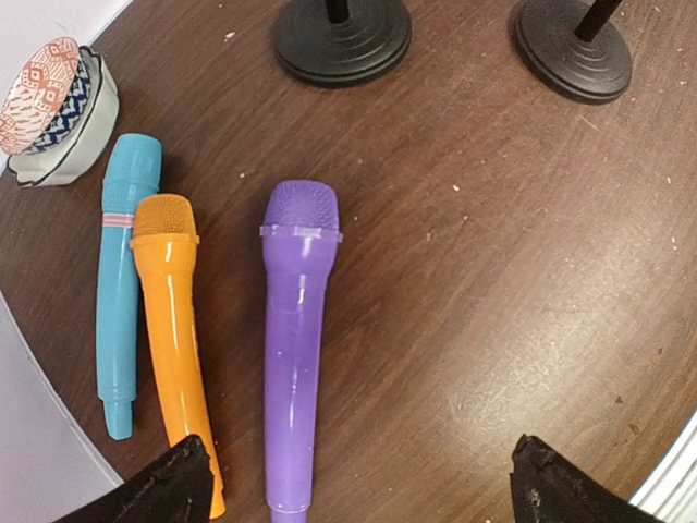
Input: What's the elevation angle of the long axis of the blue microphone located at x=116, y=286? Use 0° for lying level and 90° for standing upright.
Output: 5°
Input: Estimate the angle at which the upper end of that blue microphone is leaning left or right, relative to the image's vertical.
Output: right by 3°
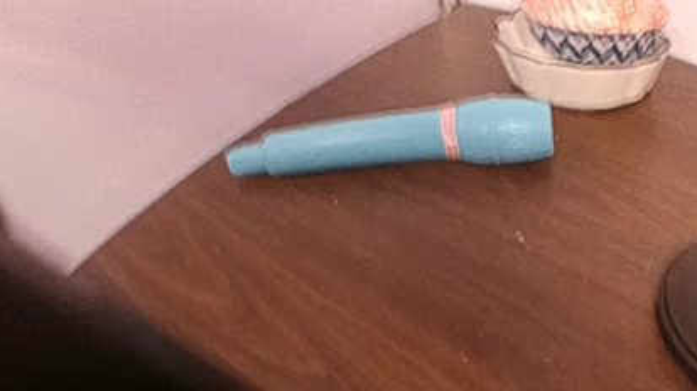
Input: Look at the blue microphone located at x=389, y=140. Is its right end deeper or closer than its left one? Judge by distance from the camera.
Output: closer
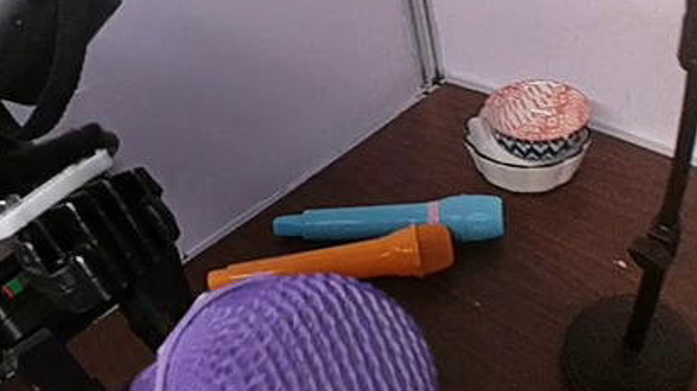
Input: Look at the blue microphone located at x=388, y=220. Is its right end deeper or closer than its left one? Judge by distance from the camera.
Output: closer
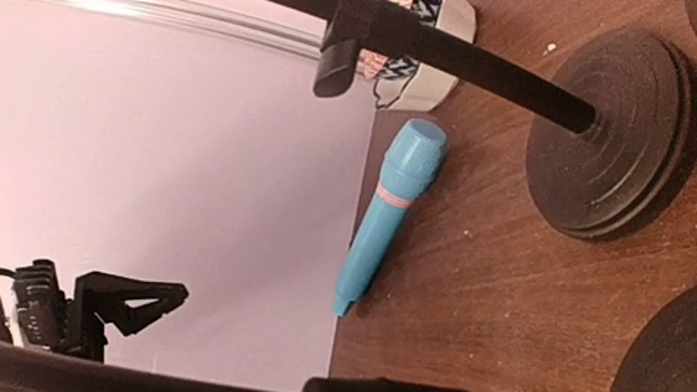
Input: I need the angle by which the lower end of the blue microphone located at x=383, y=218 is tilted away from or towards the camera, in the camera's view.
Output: away by 40°
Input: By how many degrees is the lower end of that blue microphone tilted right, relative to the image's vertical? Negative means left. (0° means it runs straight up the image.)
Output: -27
